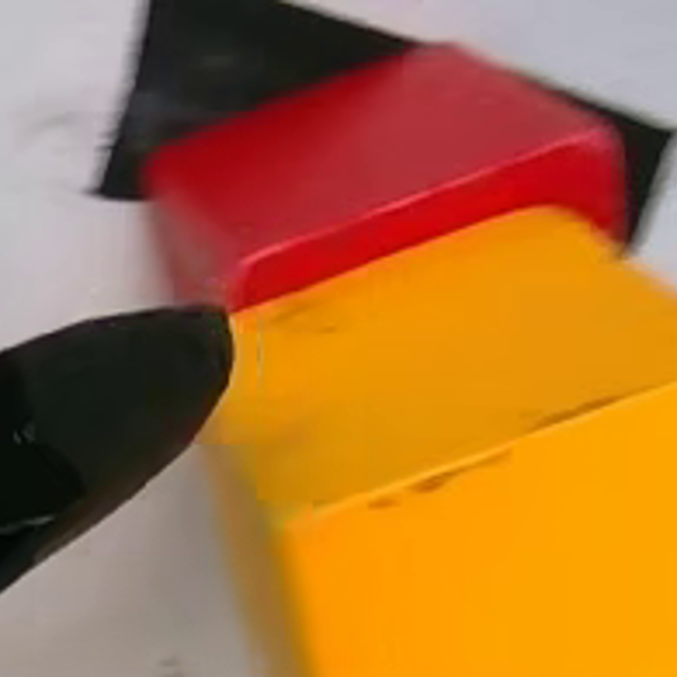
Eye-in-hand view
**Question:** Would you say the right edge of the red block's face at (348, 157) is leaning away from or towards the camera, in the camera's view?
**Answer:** Towards

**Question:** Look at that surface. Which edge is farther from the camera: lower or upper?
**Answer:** Upper

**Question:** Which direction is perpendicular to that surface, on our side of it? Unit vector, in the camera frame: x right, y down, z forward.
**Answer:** (-0.18, -0.88, -0.44)

